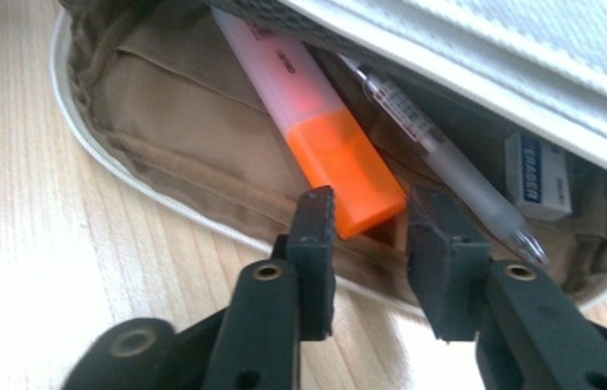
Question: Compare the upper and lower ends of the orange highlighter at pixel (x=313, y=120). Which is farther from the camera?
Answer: the upper end

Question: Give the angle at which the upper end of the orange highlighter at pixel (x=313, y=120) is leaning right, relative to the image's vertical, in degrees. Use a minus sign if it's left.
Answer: -35

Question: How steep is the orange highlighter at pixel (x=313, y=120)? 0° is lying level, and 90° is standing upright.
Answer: 1°

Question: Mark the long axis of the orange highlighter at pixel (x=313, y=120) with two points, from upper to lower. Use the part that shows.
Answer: (x=228, y=0) and (x=386, y=223)

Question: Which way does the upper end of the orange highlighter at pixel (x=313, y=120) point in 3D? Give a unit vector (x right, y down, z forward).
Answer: (-0.51, -0.79, 0.34)

